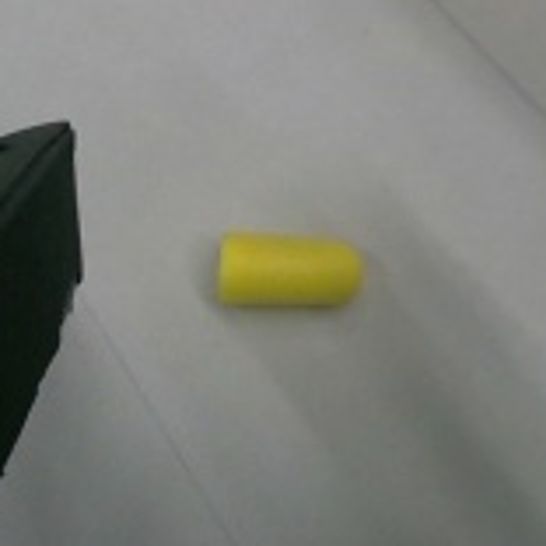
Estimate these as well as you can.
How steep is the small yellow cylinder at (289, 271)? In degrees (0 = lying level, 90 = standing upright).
6 degrees
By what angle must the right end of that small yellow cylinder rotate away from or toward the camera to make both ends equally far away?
turn it toward the camera by 5 degrees
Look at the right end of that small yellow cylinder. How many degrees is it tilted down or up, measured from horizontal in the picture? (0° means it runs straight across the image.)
down by 4 degrees
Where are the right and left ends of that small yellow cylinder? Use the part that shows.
(362, 276) and (217, 266)
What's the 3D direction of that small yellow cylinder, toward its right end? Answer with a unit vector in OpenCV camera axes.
(1.00, 0.07, 0.06)
